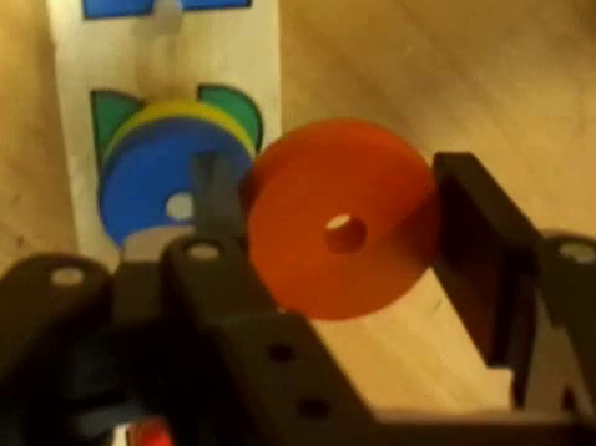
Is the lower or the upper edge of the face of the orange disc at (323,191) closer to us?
the upper edge
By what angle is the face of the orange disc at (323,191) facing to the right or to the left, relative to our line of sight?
8° to the right
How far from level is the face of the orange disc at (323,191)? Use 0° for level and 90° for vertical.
10°
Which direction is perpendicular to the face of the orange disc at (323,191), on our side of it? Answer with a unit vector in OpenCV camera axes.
[0.10, 0.38, -0.92]
